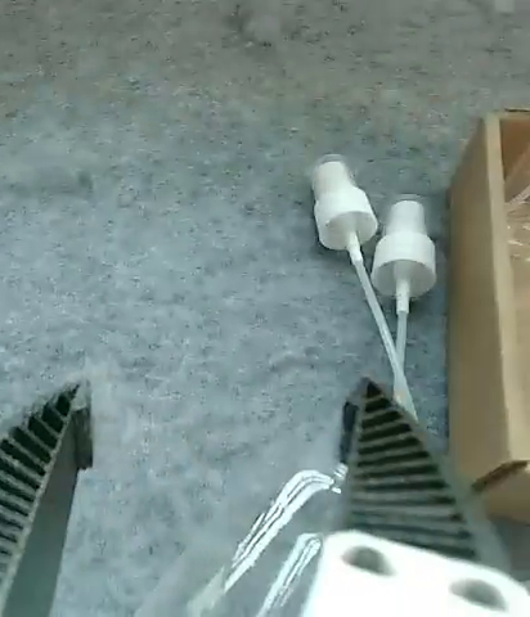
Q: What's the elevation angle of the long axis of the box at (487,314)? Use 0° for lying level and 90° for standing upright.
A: 2 degrees.
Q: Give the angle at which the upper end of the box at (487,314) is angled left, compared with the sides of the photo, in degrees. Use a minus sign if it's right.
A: 0
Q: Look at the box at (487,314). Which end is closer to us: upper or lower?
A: The lower end.
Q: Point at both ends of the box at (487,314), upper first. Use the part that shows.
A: (487,112) and (485,516)
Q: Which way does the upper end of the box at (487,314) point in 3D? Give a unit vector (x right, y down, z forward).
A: [0.20, -0.78, 0.59]
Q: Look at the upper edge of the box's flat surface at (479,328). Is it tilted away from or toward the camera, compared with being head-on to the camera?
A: Away from the camera.
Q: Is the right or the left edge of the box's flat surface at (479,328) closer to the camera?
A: The right edge.
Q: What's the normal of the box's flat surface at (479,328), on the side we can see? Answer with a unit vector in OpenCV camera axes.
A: [-0.98, -0.21, -0.05]
